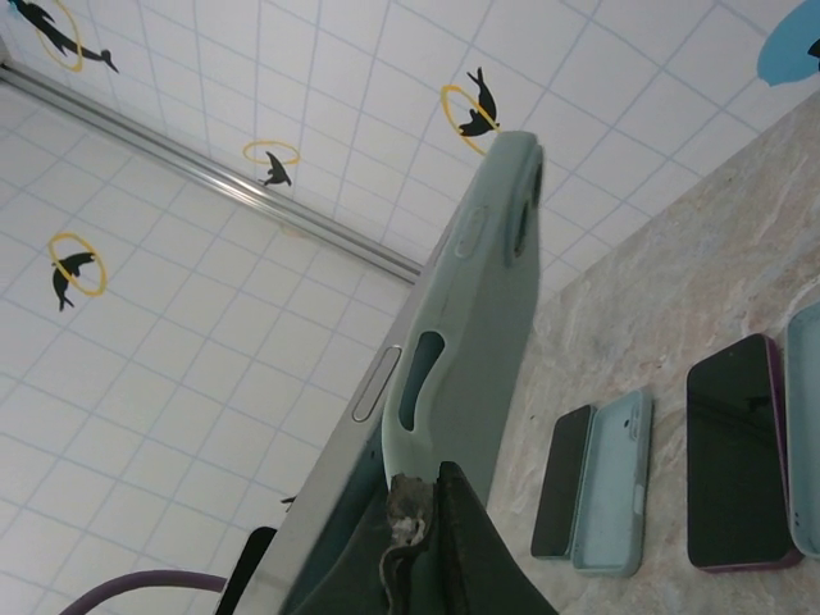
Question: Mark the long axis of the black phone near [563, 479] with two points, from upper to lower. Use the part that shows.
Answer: [577, 402] and [547, 561]

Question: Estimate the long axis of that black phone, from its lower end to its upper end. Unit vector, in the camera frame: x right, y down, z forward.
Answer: x=0.33, y=-0.79, z=0.51

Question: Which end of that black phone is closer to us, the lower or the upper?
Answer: The lower end.

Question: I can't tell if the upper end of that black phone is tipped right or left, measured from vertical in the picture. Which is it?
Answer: Right.

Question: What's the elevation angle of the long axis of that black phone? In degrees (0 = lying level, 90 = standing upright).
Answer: 2°.

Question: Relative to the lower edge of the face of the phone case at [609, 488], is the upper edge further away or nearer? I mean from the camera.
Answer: Further away.

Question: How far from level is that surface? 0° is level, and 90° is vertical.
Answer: 2°.

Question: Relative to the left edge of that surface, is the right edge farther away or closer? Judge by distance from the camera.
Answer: Closer.

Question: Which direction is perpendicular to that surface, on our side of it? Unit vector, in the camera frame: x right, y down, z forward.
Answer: x=-0.90, y=-0.44, z=-0.08

